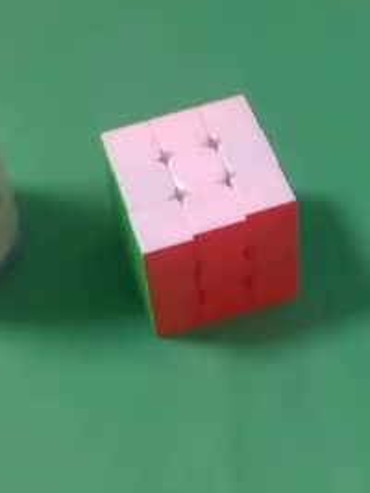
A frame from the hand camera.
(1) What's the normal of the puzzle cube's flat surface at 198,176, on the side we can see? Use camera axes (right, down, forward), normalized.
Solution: [-0.07, -0.57, -0.82]
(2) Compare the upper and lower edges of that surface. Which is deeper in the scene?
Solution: the upper edge
